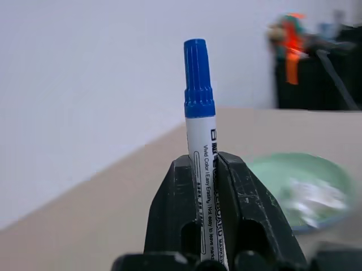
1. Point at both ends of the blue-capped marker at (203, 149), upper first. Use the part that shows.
(192, 39) and (214, 266)
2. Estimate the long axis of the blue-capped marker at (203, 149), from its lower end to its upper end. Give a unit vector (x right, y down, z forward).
[-0.10, -0.99, -0.05]
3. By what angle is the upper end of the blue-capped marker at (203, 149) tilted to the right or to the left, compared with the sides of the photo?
5° to the left
